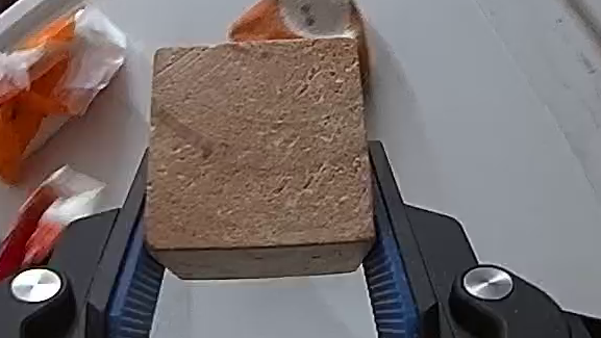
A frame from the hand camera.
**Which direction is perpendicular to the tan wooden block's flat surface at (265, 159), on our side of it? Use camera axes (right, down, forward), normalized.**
(0.02, -0.31, -0.95)

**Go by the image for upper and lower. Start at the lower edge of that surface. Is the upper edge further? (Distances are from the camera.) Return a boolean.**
true

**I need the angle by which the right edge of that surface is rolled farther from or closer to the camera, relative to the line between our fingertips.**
closer to the camera by 2°

